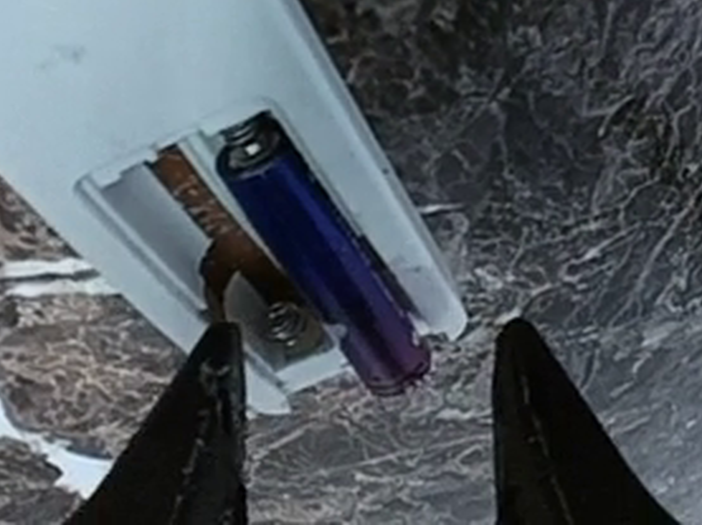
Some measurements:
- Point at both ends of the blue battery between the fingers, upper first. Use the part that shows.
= x=239, y=128 and x=412, y=384
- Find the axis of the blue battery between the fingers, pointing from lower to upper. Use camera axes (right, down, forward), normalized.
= (-0.42, -0.65, -0.63)
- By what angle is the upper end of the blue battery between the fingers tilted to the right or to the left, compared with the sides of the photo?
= 34 degrees to the left.
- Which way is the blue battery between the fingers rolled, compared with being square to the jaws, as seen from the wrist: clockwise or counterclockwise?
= Counterclockwise.
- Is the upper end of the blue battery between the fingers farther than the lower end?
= No.
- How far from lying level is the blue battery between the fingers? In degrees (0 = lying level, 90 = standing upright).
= 13 degrees.
